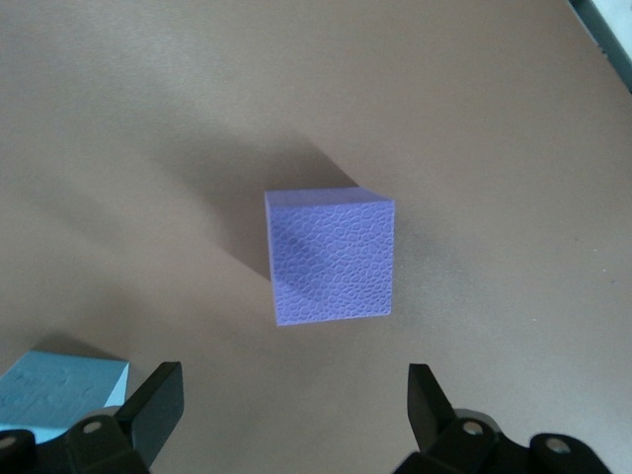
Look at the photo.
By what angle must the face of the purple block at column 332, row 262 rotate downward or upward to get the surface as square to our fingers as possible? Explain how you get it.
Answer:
Normal (right, down, forward): x=0.14, y=0.24, z=-0.96
Fingers: x=0.01, y=-0.08, z=1.00
Result: turn it 10 degrees up
